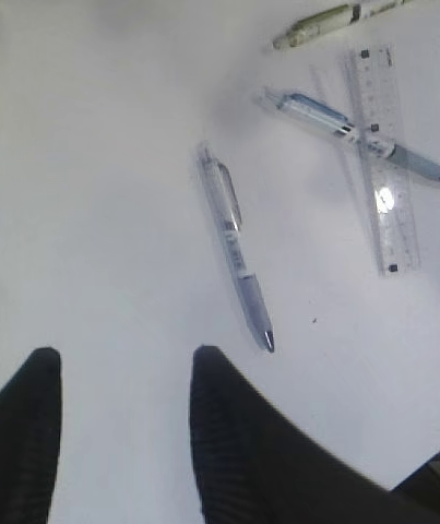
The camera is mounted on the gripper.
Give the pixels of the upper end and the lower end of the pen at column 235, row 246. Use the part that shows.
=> column 205, row 143 and column 267, row 353
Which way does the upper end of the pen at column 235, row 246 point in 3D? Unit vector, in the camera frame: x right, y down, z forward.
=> x=-0.28, y=-0.96, z=-0.10
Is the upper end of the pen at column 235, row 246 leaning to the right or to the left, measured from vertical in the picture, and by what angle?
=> 17° left
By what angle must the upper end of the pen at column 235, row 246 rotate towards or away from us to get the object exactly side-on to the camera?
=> turn it 5° away from us
